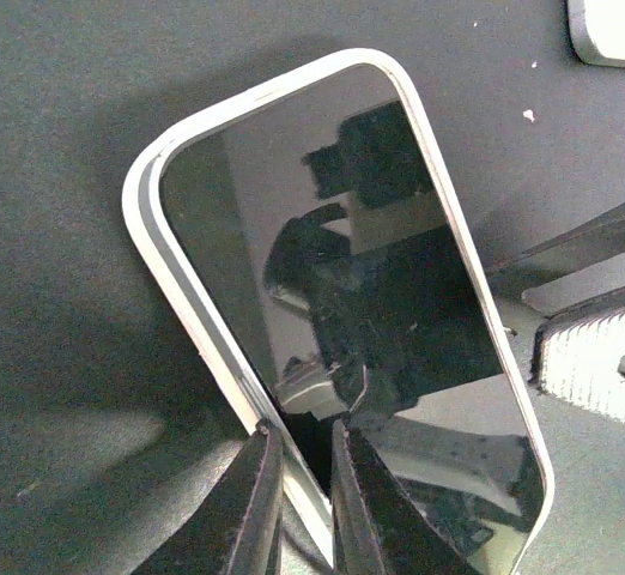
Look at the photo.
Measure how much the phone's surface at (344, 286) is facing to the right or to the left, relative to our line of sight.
To the right by 33 deg

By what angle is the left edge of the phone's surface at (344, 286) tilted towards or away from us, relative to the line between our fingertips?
Towards us by 29 deg

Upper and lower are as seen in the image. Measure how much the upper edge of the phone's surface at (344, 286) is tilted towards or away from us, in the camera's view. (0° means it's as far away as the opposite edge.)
Towards us by 3 deg

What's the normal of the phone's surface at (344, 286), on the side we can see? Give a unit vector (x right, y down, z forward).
[0.48, 0.04, -0.87]

